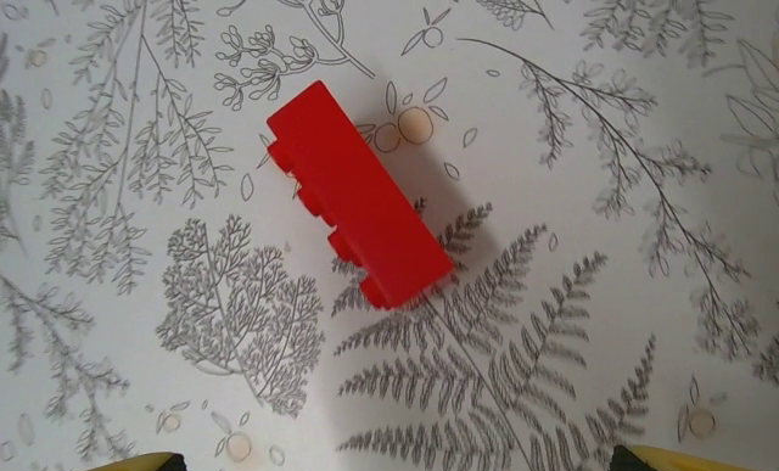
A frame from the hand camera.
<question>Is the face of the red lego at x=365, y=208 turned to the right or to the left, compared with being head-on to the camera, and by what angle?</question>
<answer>18° left</answer>
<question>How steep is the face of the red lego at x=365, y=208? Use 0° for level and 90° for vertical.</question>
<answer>8°</answer>
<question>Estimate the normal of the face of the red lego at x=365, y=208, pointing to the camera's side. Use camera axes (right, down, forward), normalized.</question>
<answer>(-0.26, -0.07, -0.96)</answer>
